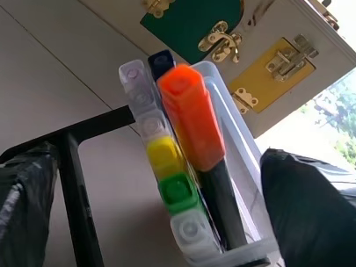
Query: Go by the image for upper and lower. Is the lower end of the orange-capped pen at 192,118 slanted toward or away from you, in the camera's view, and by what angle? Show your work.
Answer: Ends: lower 211,169; upper 174,67
Axis, upper to lower (right, down, forward): x=0.32, y=0.82, z=0.47
Result: 28° away
